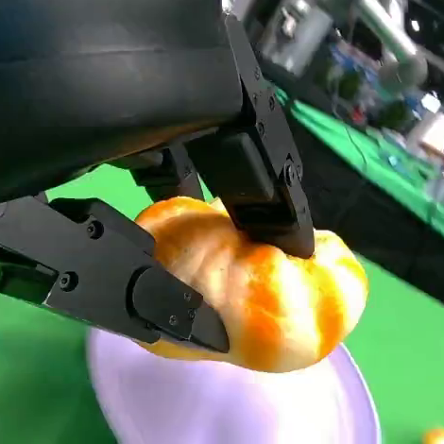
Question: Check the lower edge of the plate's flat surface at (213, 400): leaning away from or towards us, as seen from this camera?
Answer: Towards.

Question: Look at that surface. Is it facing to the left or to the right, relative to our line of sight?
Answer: Right.

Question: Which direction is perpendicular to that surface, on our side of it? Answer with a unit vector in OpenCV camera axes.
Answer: x=0.45, y=-0.78, z=-0.43

